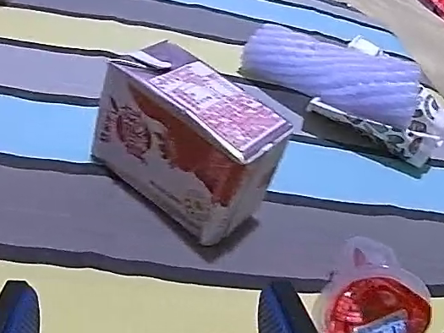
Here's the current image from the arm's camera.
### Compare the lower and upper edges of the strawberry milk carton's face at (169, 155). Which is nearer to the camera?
The upper edge.

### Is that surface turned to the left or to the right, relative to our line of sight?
To the left.

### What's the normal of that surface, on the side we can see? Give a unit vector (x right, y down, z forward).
x=-0.56, y=0.37, z=-0.74

